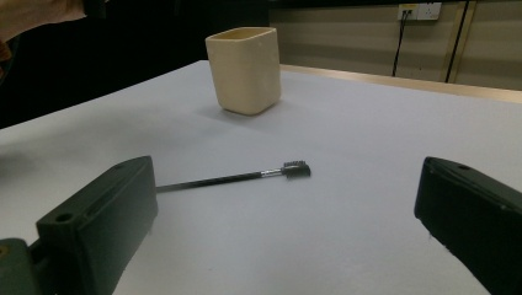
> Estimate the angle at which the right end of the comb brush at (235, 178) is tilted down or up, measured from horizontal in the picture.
8° up.
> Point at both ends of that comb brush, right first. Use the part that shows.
(310, 167) and (156, 190)
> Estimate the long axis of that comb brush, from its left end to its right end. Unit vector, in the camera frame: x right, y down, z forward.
x=0.99, y=-0.15, z=-0.01
